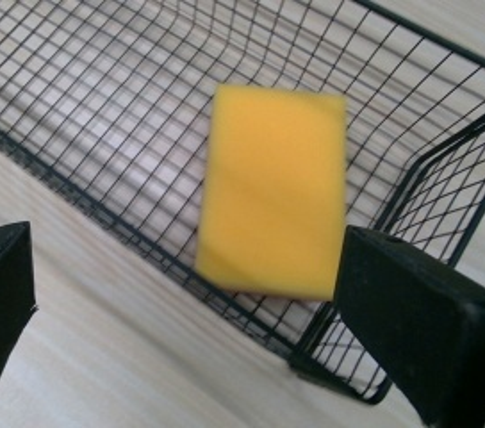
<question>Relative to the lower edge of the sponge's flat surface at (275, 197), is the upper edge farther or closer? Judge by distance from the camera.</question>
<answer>farther</answer>
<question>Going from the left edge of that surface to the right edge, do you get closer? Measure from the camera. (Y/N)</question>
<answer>N</answer>
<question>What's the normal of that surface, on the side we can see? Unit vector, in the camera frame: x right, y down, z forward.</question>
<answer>[0.19, -0.28, -0.94]</answer>
